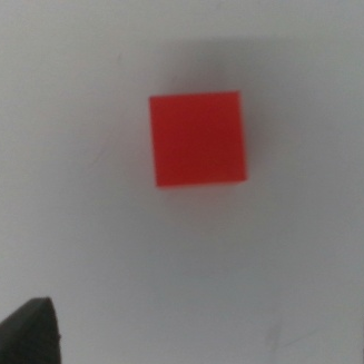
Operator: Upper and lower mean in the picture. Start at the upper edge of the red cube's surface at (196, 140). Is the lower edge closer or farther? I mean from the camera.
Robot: closer
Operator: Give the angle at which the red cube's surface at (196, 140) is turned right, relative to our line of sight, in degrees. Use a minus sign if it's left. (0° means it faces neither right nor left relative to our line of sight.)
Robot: 2
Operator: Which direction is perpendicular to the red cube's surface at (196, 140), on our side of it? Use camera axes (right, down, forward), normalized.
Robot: (0.01, -0.07, -1.00)
